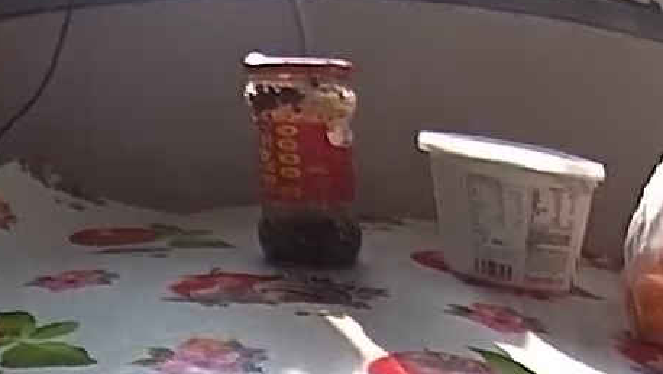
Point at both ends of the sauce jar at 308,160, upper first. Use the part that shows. 299,55 and 314,267
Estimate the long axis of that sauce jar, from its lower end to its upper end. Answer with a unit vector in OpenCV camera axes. x=0.00, y=-0.99, z=-0.16
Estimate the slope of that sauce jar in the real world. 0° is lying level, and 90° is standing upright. 89°
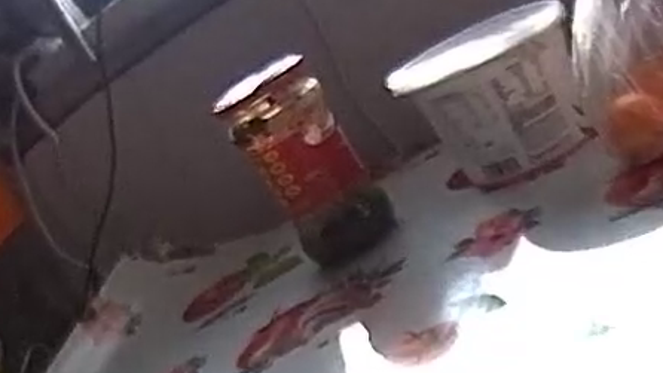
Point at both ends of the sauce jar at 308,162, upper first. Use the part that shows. 256,71 and 360,254
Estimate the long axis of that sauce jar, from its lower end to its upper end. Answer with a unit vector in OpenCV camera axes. x=-0.49, y=-0.84, z=-0.24
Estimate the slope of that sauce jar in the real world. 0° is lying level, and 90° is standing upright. 87°
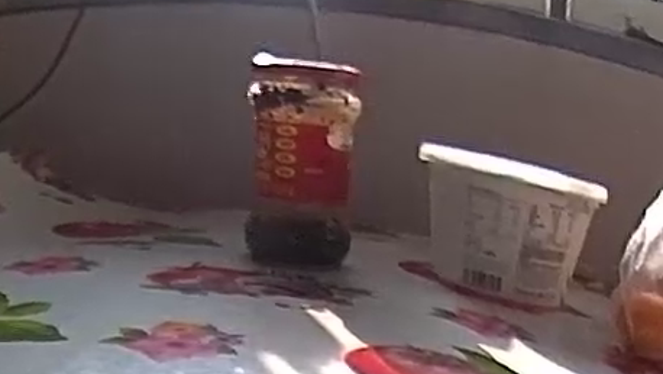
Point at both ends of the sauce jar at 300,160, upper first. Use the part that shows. 302,56 and 296,266
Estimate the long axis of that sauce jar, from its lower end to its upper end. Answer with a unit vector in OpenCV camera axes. x=0.08, y=-0.99, z=-0.11
